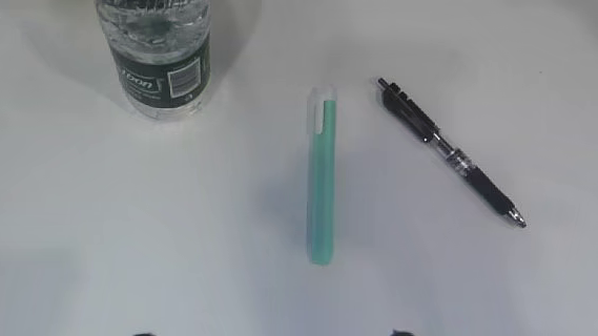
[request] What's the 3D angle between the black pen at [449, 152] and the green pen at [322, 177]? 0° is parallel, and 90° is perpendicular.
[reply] 46°.
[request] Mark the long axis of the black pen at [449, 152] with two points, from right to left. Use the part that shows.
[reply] [525, 226] and [377, 81]
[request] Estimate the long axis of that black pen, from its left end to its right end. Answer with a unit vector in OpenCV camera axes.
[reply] x=0.70, y=0.71, z=-0.13
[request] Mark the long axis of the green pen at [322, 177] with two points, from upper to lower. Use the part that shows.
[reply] [324, 86] and [319, 265]
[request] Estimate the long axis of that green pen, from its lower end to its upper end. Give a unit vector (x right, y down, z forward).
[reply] x=0.03, y=-0.94, z=0.33
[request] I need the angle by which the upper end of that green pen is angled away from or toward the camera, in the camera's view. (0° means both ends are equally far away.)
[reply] 19° away.
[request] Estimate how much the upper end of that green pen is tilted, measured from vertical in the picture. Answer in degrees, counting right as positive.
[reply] 1
